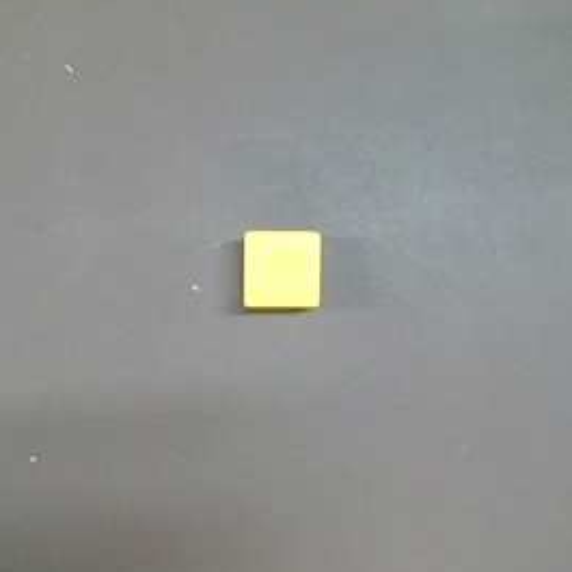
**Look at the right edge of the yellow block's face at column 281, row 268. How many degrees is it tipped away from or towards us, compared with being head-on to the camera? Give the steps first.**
Normal (right, down, forward): x=-0.01, y=-0.02, z=-1.00
Result: towards by 1 degree

